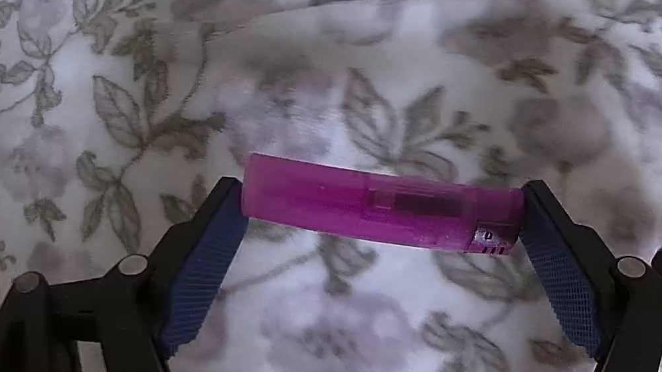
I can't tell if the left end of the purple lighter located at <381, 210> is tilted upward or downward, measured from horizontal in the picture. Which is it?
up
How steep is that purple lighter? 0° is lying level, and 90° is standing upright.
1°
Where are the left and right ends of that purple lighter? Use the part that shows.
<242, 182> and <521, 227>
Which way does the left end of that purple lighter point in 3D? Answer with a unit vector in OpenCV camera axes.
[-0.98, -0.18, 0.07]
